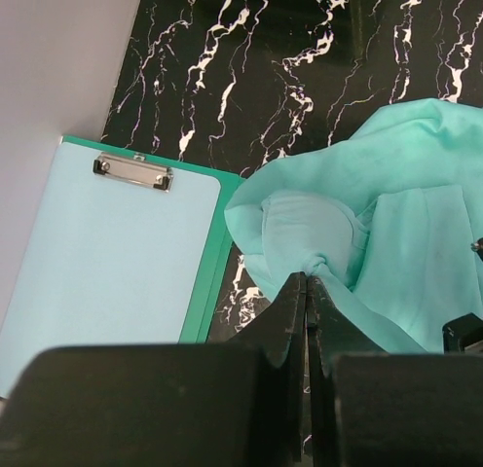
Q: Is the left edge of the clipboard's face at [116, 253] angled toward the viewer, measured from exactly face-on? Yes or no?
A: No
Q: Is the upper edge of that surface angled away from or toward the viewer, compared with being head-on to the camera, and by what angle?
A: Away by 3 deg
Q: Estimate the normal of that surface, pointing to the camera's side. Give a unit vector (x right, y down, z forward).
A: (-0.31, -0.09, -0.95)
